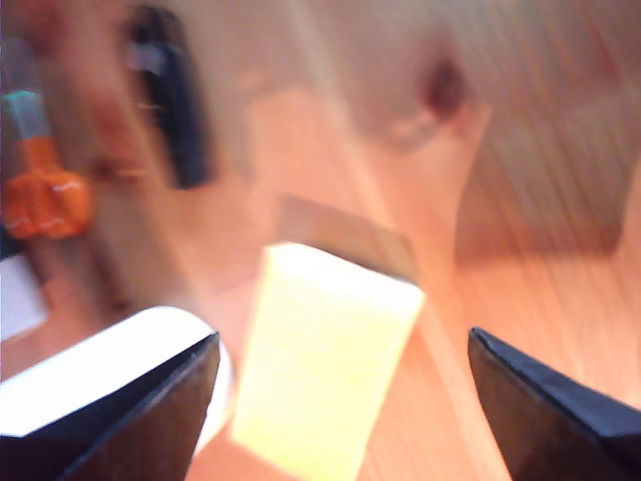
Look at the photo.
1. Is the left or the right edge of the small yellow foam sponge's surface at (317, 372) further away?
Left
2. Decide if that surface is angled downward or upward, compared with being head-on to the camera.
Down
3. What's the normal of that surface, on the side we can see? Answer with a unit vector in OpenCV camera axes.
x=-0.45, y=0.25, z=-0.86
